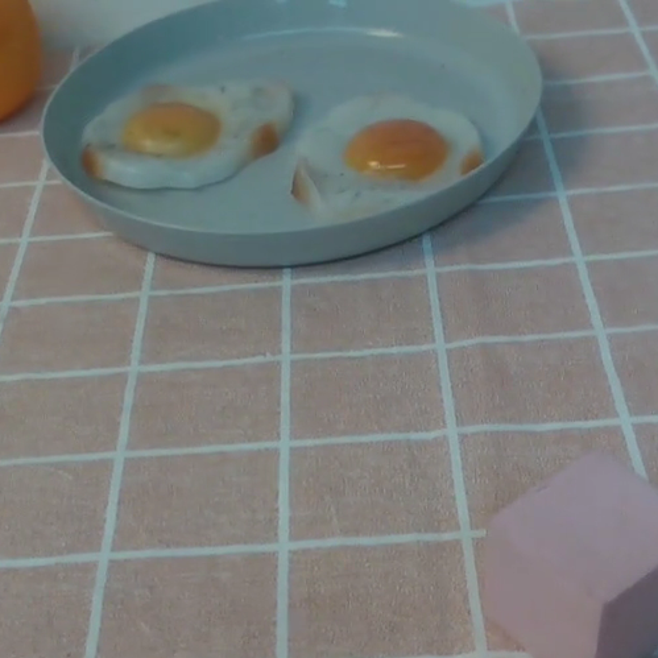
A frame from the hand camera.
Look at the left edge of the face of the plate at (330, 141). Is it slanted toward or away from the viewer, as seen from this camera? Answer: Away.
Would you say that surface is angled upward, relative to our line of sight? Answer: Yes.
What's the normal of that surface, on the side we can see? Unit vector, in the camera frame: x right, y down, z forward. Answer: [-0.07, -0.80, -0.60]
